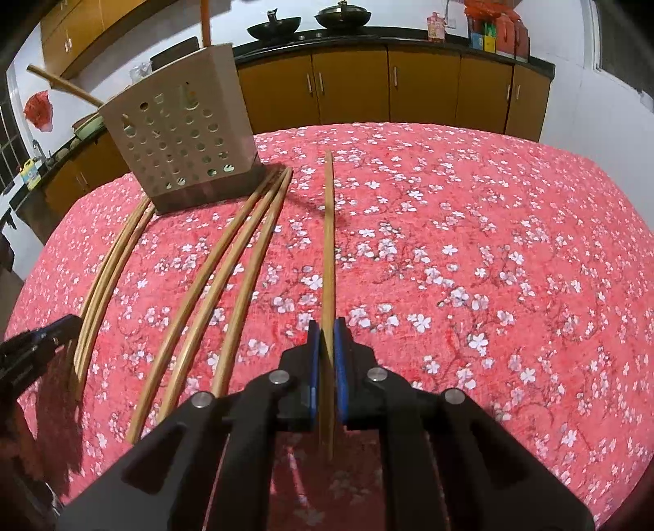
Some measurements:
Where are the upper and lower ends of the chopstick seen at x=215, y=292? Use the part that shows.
x=288, y=168 and x=161, y=423
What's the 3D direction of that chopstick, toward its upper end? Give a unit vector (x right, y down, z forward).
(0.23, -0.78, 0.58)
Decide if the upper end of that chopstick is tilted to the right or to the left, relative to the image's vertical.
right
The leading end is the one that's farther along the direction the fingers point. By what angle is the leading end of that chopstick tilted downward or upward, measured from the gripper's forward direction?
39° up
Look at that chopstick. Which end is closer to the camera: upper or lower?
lower
